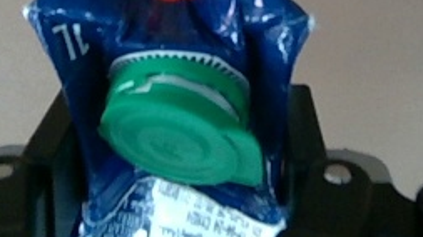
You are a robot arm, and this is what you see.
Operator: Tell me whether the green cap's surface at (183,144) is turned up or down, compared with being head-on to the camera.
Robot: down
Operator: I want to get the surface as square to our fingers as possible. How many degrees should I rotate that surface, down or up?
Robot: turn it 26° up
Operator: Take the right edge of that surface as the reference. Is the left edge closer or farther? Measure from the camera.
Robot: farther
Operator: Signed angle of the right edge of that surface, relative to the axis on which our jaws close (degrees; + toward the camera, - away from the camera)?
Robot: 9
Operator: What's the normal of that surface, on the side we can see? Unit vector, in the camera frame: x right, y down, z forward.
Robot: [-0.16, 0.79, -0.59]
